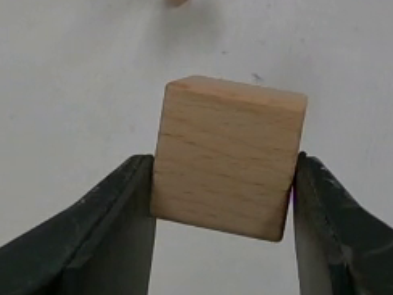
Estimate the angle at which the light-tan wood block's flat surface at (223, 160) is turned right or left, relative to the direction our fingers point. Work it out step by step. Normal (right, down, forward): [-0.20, 0.18, -0.96]
Fingers: [0.04, -0.82, 0.57]
Result: 10 degrees left
